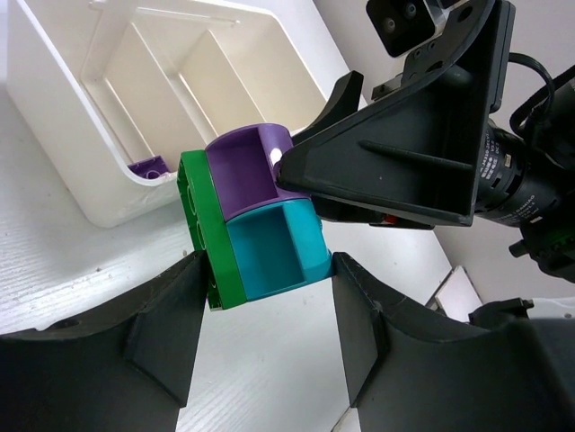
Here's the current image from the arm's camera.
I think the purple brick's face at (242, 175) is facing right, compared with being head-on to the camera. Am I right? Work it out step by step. Normal (right, down, forward): (-0.12, -0.21, -0.97)
Result: Nope.
